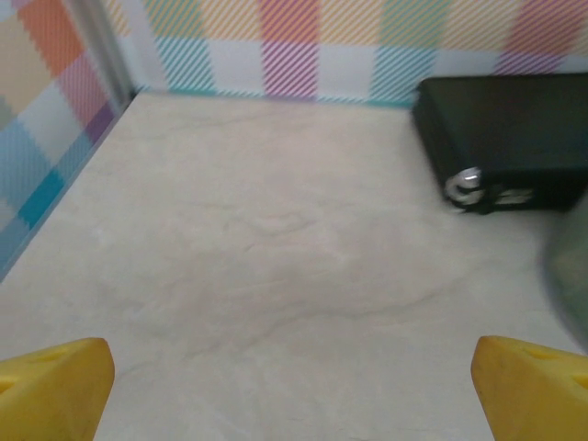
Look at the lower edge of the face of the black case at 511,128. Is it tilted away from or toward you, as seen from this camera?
toward me
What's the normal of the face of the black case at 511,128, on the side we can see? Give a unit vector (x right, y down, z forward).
(-0.02, -0.62, -0.78)
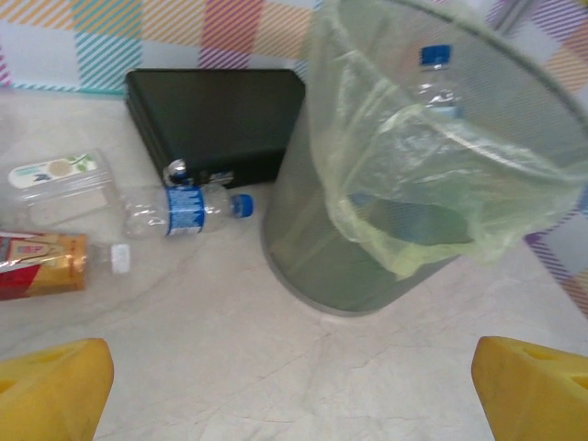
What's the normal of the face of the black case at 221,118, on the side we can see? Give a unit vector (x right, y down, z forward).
(0.33, -0.60, -0.73)
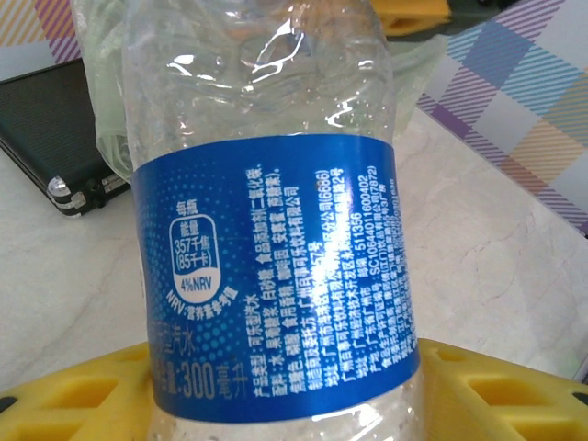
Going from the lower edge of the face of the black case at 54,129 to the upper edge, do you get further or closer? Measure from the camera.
further
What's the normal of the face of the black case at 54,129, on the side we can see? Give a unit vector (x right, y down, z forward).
(0.18, -0.58, -0.80)
